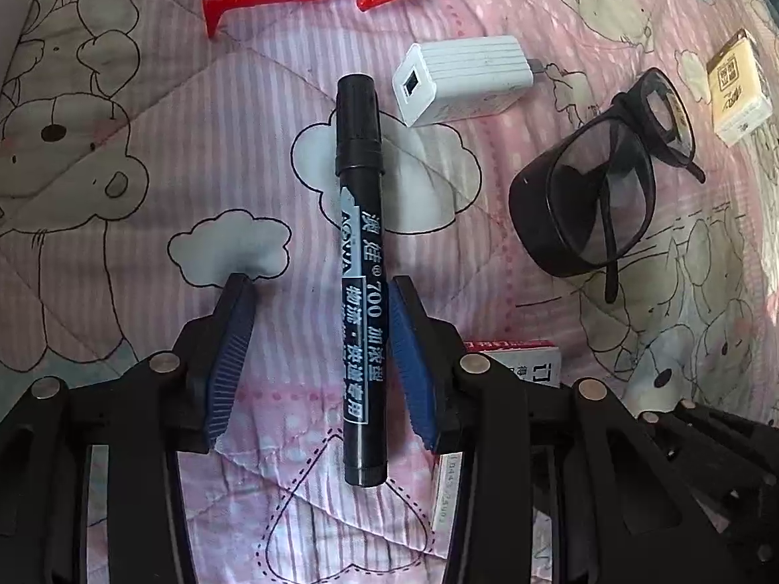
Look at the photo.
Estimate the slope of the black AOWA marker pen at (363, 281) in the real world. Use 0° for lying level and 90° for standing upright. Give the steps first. Ends: lower (366, 486); upper (353, 74)
Axis, upper to lower (right, down, forward): x=0.04, y=1.00, z=0.03
Up: x=0.29, y=0.00, z=-0.96
Result: 1°
